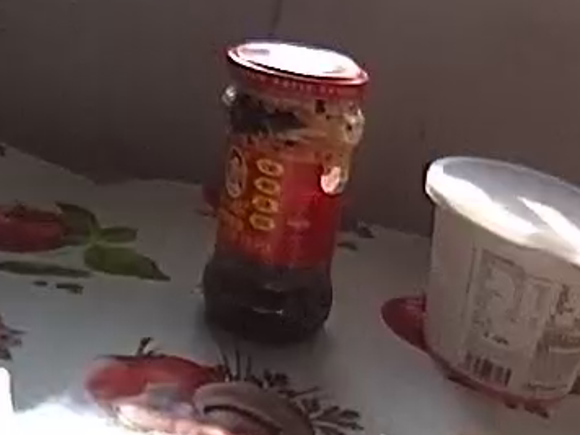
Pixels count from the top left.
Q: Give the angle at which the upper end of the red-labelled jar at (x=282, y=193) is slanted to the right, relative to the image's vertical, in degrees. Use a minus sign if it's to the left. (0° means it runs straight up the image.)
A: 7
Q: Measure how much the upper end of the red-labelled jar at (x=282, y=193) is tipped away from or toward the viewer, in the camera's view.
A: Toward the viewer by 20 degrees
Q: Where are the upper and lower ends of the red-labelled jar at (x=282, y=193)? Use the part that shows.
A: (x=298, y=44) and (x=261, y=342)
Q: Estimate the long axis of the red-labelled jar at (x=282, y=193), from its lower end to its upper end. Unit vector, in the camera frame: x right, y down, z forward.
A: [0.15, -0.92, -0.35]
